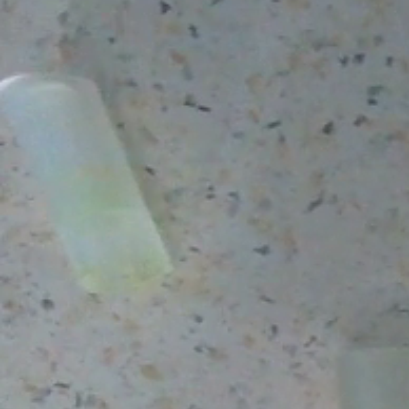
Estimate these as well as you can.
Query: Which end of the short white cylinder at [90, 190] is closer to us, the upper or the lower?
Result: lower
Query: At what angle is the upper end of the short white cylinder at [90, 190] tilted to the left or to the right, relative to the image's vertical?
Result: left by 21°
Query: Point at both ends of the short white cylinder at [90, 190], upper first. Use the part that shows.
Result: [45, 74] and [128, 294]
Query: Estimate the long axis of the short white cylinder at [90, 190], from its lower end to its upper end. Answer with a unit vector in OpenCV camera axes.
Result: [-0.24, -0.85, 0.46]
